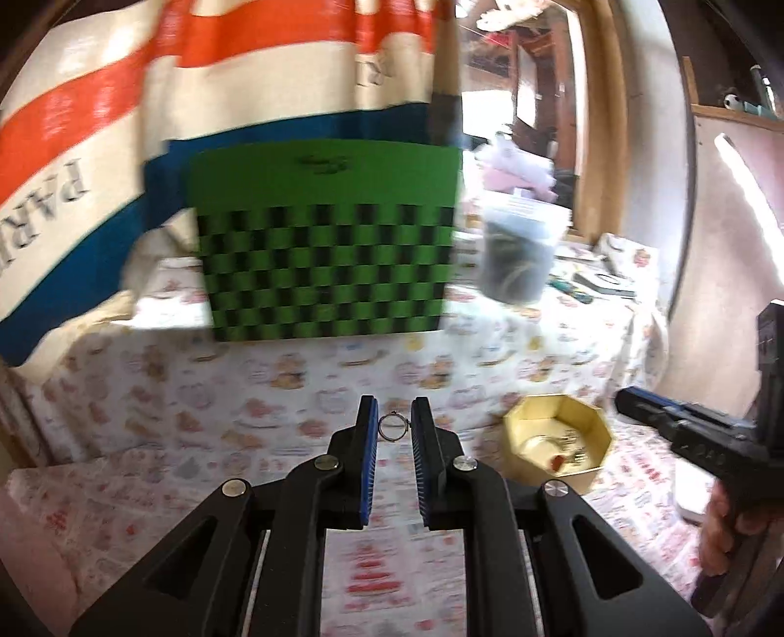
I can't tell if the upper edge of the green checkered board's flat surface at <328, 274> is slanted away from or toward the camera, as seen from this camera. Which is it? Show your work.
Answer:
Normal (right, down, forward): x=0.20, y=0.48, z=-0.85
Result: Toward the camera
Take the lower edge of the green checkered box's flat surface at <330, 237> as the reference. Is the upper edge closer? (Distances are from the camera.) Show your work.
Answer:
Normal (right, down, forward): x=0.21, y=0.47, z=-0.86
Result: Yep
